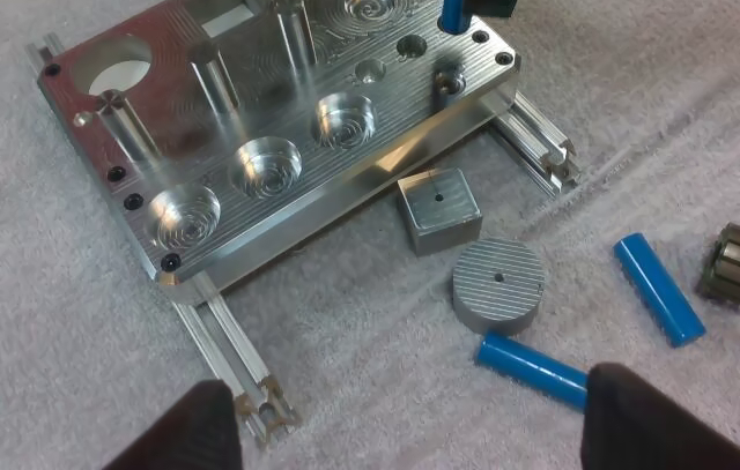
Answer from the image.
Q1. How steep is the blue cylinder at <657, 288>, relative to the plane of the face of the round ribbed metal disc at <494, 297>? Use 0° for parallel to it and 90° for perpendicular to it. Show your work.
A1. Ends: upper <625, 237>; lower <691, 341>
Axis, lower to upper (right, down, forward): (-0.34, -0.82, 0.46)
Other normal: (-0.09, -0.44, -0.89)
Result: 1°.

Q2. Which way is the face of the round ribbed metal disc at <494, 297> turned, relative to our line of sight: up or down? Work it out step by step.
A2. Normal (right, down, forward): (-0.09, -0.44, -0.89)
Result: Up.

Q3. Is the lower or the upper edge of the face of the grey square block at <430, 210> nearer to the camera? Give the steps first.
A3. Normal (right, down, forward): (-0.09, -0.45, -0.89)
Result: Lower.

